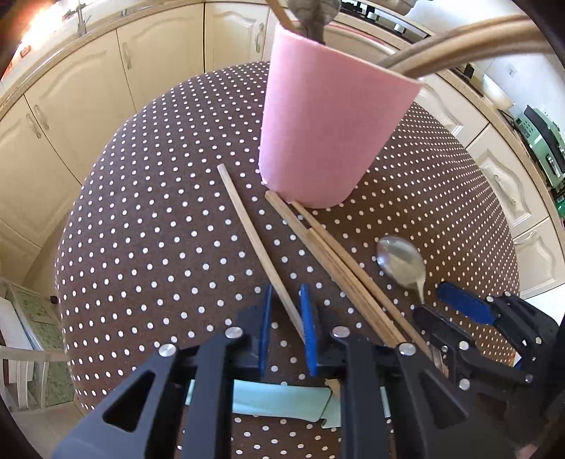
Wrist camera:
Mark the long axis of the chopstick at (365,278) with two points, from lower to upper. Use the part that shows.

(431,357) and (292,201)

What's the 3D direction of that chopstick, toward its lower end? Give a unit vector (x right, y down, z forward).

(0.67, 0.72, -0.17)

